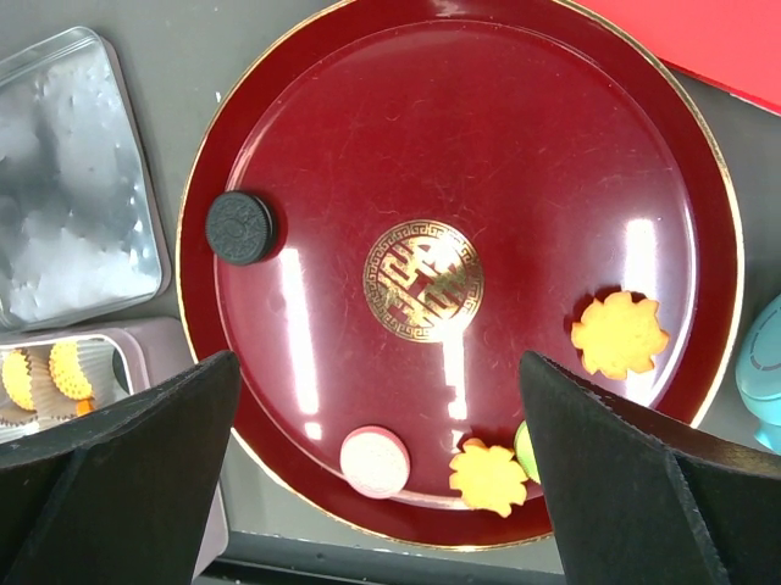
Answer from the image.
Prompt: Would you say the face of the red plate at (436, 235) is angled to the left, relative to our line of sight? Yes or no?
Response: Yes.

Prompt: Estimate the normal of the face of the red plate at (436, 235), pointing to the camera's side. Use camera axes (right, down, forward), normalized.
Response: (-0.29, 0.14, -0.95)

